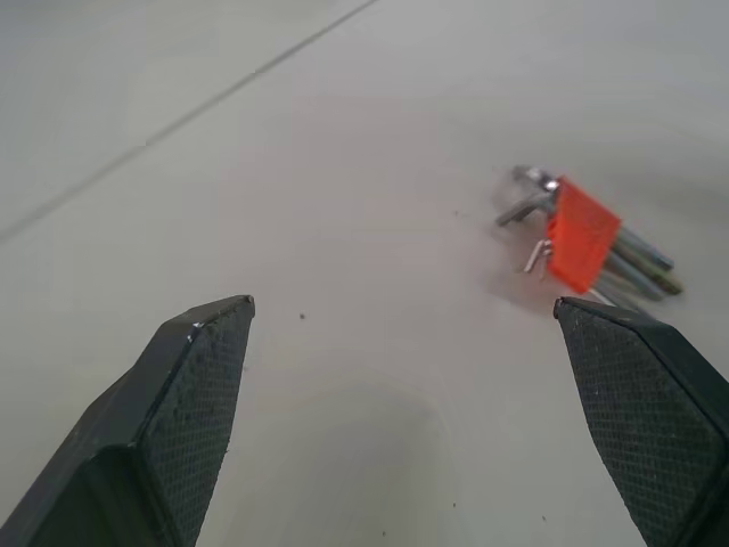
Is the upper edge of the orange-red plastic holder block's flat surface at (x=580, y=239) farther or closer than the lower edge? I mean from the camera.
farther
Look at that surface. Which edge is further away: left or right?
the right edge
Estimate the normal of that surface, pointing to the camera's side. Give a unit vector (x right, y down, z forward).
(0.24, -0.57, -0.79)
